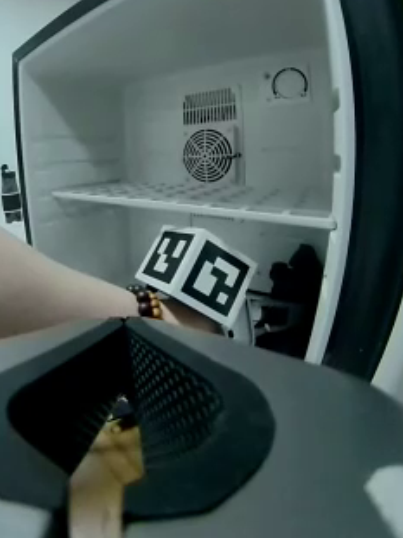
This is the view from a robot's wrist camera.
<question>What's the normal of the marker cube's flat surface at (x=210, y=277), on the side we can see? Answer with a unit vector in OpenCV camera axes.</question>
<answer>[0.42, 0.02, -0.91]</answer>
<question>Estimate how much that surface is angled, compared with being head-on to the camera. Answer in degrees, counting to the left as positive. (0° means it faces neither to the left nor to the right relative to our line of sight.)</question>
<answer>-27</answer>
